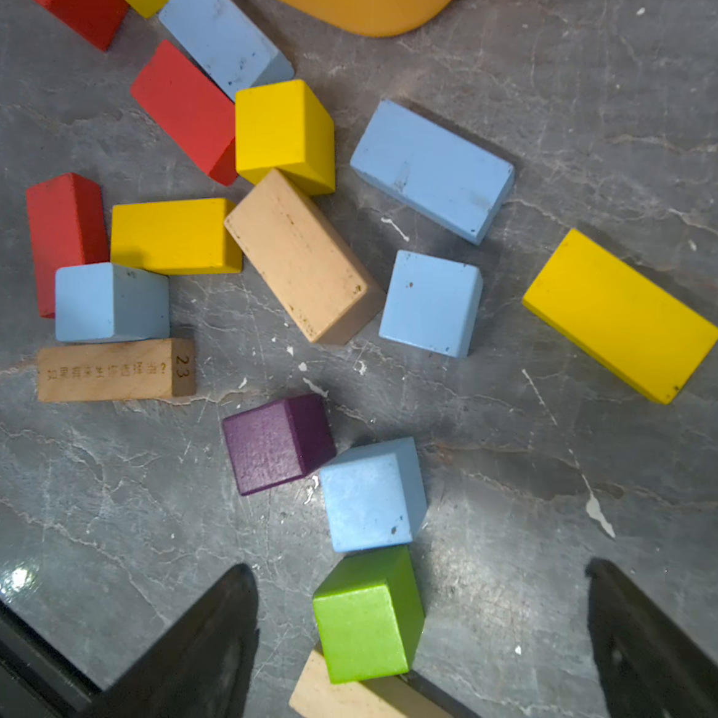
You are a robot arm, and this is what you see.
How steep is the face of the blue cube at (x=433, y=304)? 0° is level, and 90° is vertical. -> 0°
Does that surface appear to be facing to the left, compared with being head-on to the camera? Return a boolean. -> true
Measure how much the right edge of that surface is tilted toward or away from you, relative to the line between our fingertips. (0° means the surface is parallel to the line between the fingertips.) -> 11° toward me
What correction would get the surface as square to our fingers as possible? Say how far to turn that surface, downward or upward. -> turn it 28° downward
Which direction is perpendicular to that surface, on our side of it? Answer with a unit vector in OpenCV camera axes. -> (-0.34, 0.00, -0.94)
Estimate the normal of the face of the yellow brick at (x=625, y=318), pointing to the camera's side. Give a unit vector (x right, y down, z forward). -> (-0.34, -0.01, -0.94)
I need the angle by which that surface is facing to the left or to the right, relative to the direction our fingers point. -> 13° to the left
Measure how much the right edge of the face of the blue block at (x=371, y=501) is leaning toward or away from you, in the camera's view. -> 19° toward me
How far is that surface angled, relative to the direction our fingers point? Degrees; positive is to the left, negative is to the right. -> 13
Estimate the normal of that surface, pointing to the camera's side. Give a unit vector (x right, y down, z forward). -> (-0.35, 0.01, -0.94)
